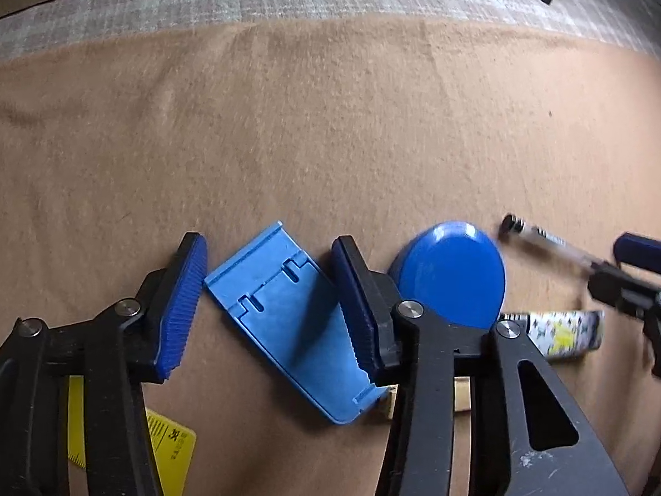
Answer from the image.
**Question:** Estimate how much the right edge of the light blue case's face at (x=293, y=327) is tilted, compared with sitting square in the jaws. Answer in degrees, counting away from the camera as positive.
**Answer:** -1

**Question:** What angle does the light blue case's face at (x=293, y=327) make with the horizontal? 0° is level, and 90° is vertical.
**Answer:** 3 degrees

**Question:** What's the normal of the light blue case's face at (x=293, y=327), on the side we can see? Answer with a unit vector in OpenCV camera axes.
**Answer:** (0.17, -0.20, -0.96)

